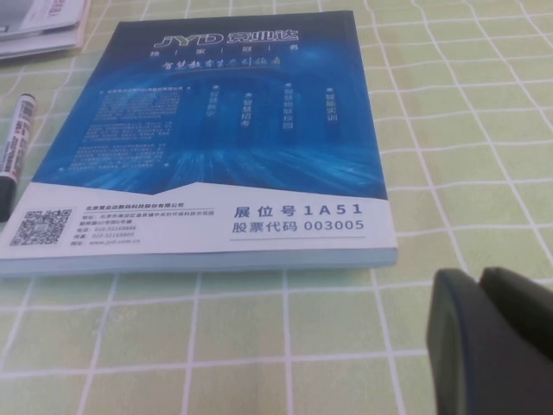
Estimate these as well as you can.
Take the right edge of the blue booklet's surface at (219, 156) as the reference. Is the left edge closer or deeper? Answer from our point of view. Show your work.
Normal (right, down, forward): [-0.09, -0.72, -0.69]
Result: deeper
